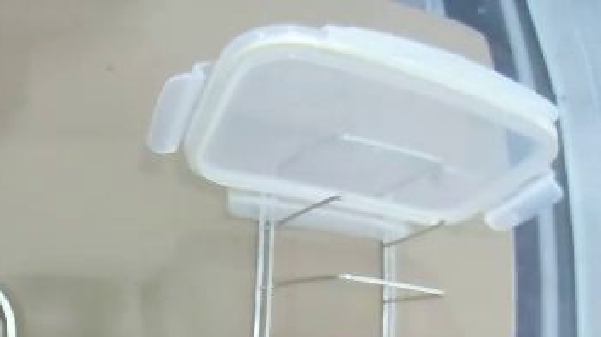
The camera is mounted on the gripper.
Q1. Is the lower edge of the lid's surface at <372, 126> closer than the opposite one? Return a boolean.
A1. False

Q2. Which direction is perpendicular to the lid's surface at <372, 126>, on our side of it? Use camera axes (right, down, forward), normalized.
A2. x=0.03, y=0.90, z=-0.44

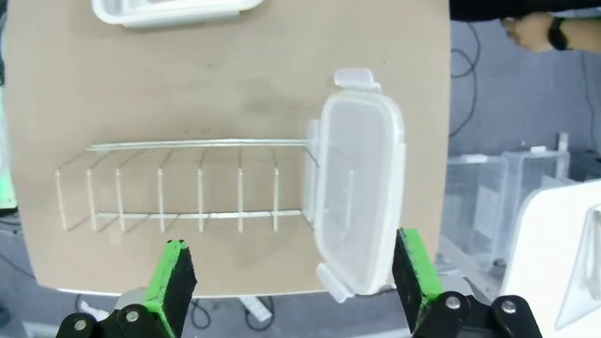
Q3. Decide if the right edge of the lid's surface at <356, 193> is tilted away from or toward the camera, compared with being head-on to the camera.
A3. Toward

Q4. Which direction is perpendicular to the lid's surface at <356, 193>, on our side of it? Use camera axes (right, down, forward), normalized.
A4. x=-0.95, y=0.03, z=-0.31

